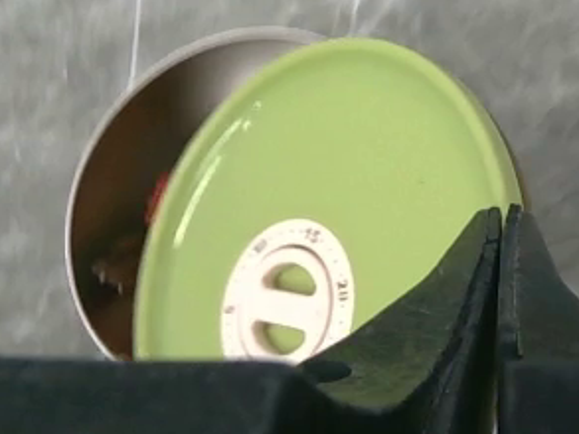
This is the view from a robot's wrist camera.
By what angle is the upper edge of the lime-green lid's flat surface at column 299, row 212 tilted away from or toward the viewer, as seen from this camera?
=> 9 degrees away
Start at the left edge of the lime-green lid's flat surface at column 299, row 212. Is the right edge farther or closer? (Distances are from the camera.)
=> closer
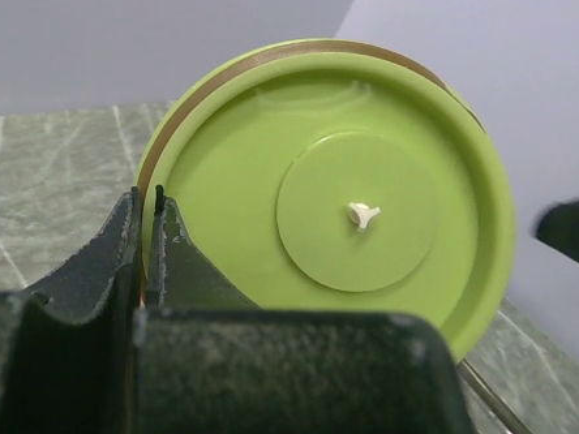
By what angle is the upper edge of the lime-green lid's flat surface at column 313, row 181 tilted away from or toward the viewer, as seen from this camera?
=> 6 degrees toward
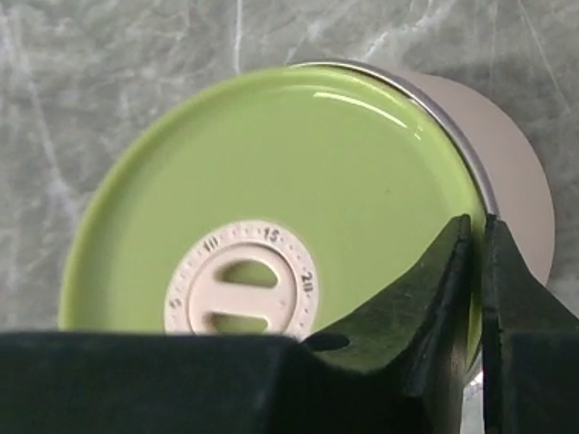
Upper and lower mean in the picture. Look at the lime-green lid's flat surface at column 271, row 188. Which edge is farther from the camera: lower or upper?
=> upper
